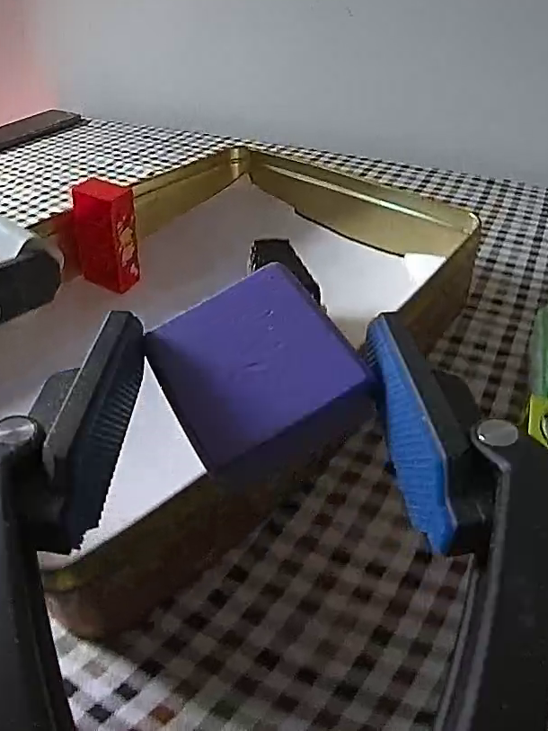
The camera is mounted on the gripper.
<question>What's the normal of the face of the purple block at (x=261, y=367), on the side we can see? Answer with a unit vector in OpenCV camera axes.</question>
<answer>x=-0.14, y=-0.41, z=-0.90</answer>
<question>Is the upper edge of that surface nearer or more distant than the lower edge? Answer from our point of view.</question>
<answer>more distant</answer>
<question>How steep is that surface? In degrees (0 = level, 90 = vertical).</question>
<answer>25°</answer>
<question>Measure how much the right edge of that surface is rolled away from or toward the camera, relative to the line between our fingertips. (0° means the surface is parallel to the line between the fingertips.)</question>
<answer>toward the camera by 10°</answer>
